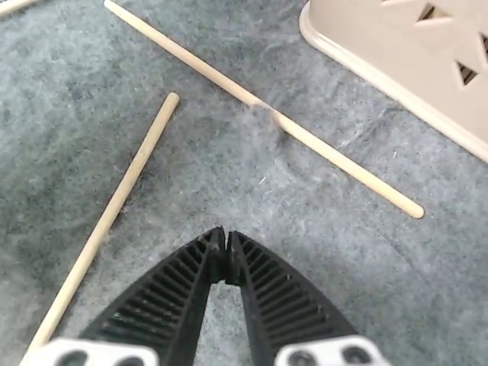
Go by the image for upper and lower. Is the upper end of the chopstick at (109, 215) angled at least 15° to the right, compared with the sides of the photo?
Yep.
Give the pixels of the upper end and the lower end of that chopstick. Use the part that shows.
(176, 94) and (28, 364)
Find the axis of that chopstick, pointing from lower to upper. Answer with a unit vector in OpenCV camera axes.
x=0.40, y=-0.88, z=0.24
